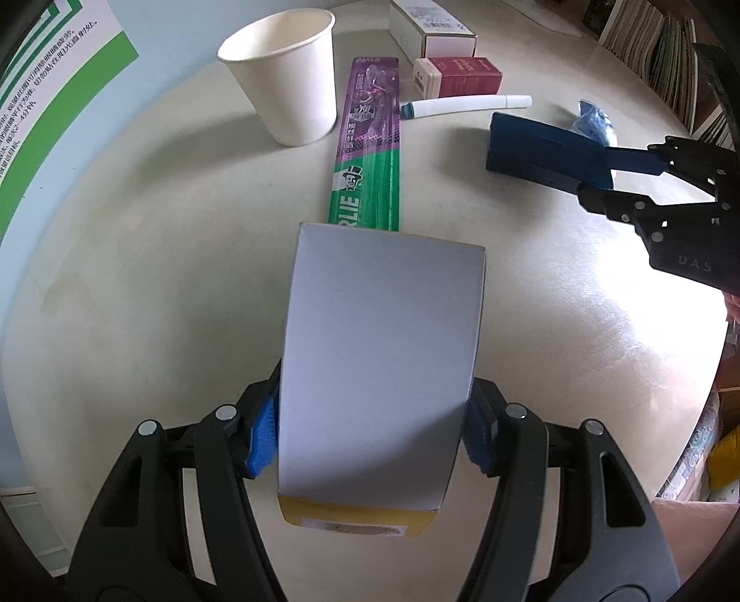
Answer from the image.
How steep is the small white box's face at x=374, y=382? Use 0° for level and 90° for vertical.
8 degrees
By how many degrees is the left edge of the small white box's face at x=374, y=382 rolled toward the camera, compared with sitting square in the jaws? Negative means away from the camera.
-1
